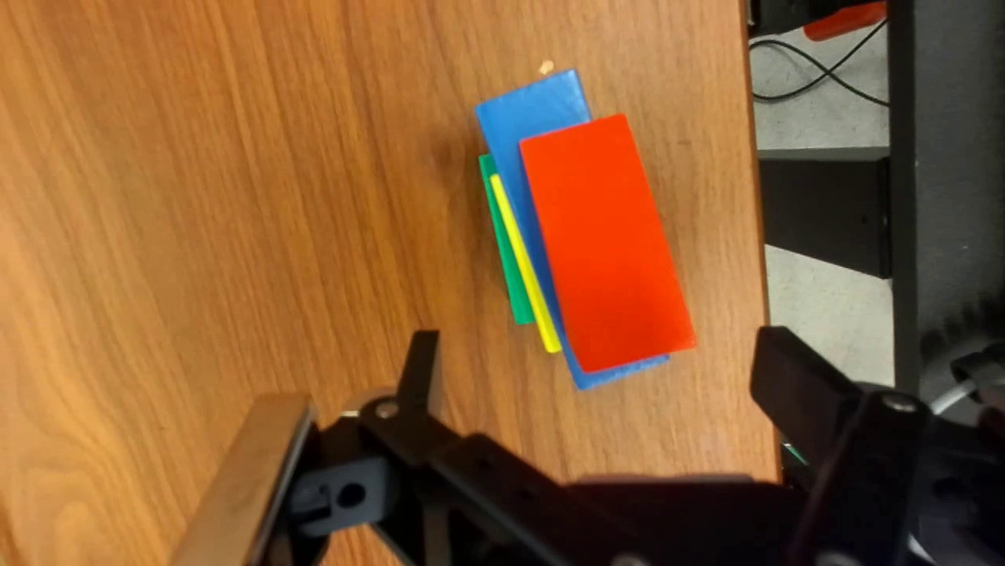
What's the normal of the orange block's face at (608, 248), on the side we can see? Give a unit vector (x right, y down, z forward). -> x=-0.07, y=-0.06, z=-1.00
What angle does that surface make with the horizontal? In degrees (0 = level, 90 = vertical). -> 16 deg
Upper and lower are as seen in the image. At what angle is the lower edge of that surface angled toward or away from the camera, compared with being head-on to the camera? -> toward by 7 deg
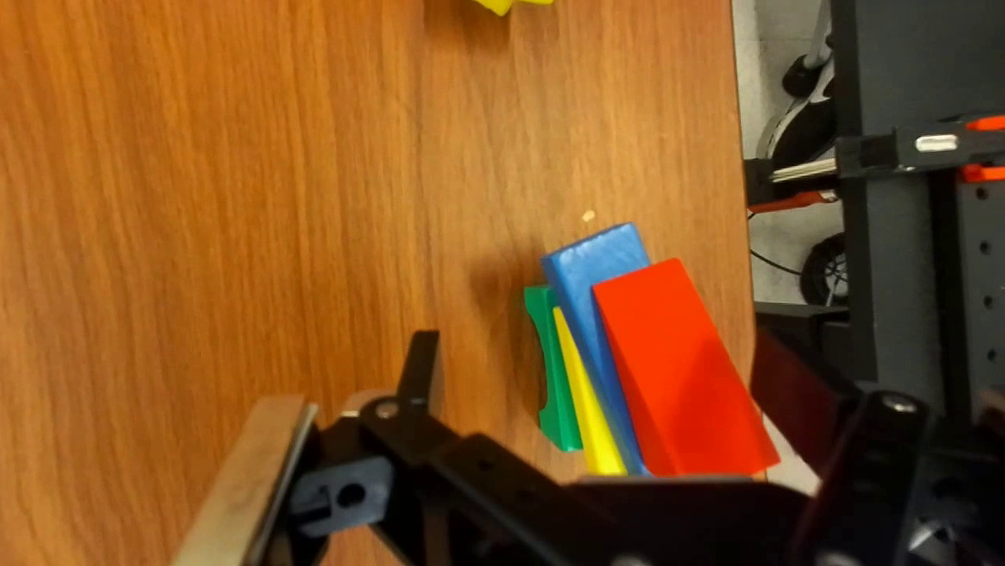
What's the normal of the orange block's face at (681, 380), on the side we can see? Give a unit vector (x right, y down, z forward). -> x=-0.03, y=-0.32, z=-0.95
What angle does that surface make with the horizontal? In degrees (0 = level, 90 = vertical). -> 22 deg
